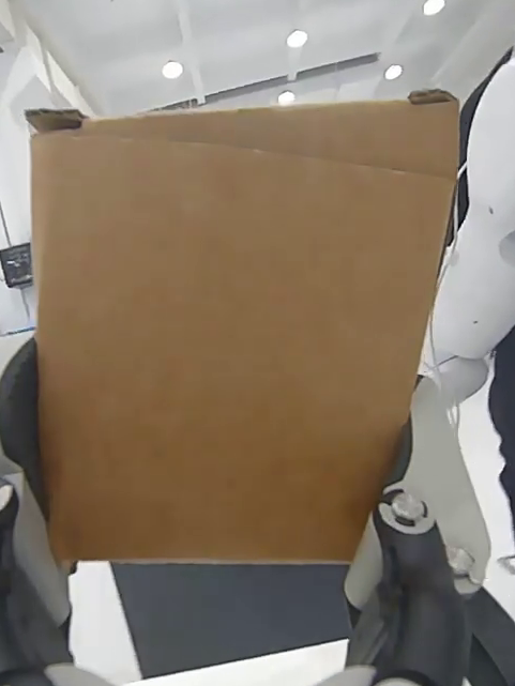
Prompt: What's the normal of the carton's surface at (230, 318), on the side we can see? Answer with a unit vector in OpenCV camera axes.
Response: (0.12, 0.10, -0.99)

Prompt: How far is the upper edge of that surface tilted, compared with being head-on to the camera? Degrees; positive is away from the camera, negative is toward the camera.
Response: -3

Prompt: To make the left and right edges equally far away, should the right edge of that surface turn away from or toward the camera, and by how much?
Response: turn it 4° toward the camera

